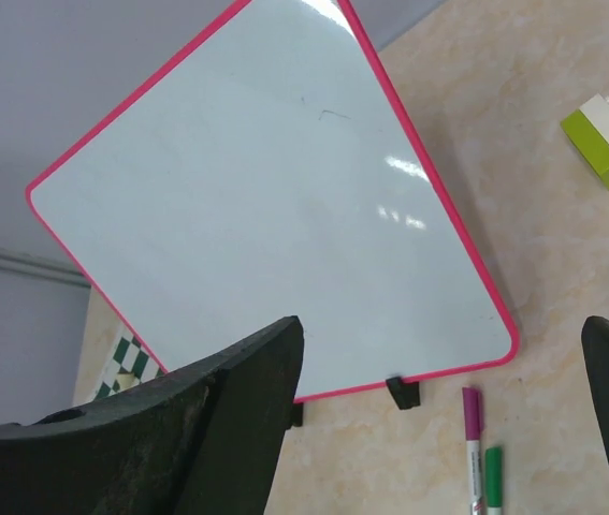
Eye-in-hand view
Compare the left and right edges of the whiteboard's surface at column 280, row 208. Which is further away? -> left
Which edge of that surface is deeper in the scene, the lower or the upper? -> lower
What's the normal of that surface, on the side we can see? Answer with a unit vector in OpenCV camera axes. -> x=-0.55, y=0.47, z=-0.69
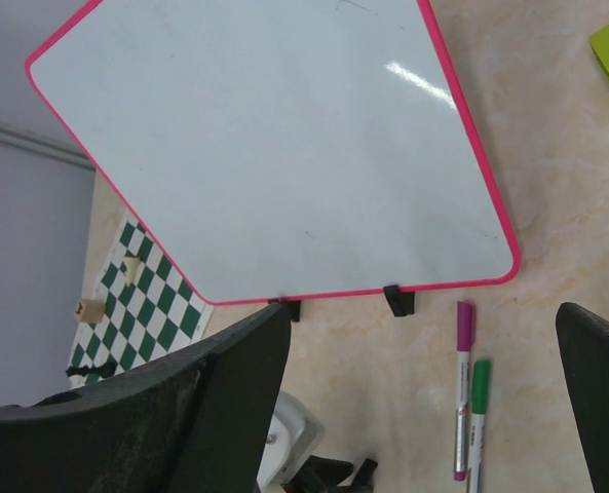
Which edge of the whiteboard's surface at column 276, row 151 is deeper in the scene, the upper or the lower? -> lower
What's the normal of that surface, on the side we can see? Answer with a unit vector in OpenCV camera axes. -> x=-0.56, y=0.57, z=-0.60
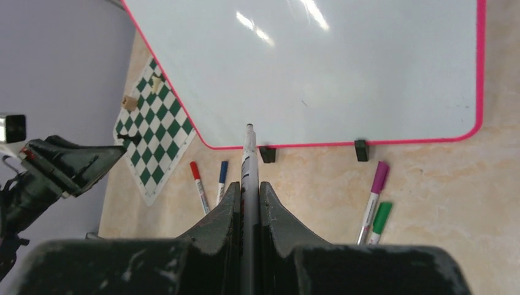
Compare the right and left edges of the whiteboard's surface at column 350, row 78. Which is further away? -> left
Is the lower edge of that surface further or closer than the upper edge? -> further
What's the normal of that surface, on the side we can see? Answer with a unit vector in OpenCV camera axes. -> x=-0.54, y=0.59, z=-0.61
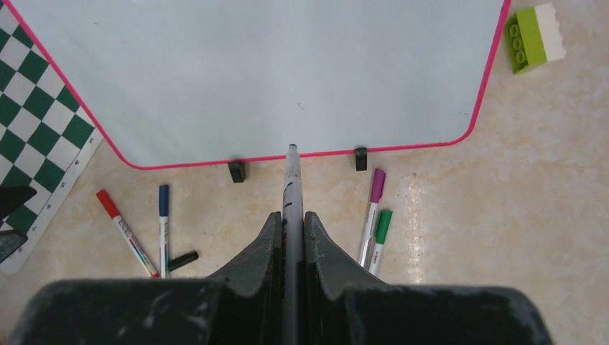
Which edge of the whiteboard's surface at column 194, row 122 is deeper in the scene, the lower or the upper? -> lower
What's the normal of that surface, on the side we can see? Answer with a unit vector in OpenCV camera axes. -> x=-0.06, y=0.70, z=-0.71
